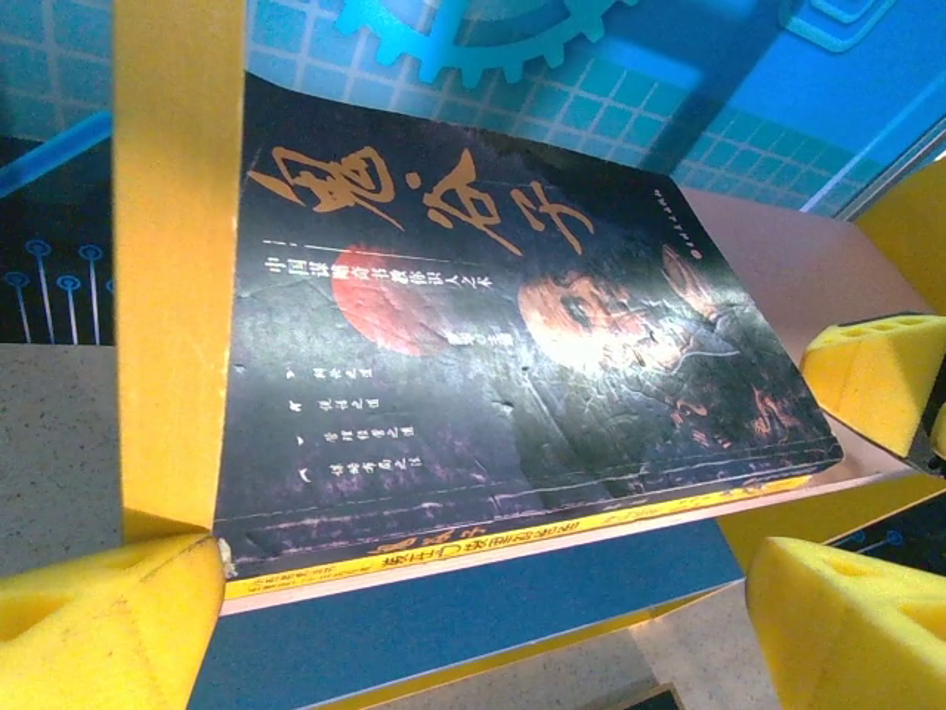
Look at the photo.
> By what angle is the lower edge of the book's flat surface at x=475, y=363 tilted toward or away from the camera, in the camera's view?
toward the camera by 36 deg
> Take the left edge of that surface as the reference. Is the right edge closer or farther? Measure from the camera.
farther
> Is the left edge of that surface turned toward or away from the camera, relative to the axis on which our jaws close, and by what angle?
toward the camera by 24 deg
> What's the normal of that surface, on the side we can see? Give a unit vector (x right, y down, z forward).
x=0.39, y=-0.56, z=-0.74
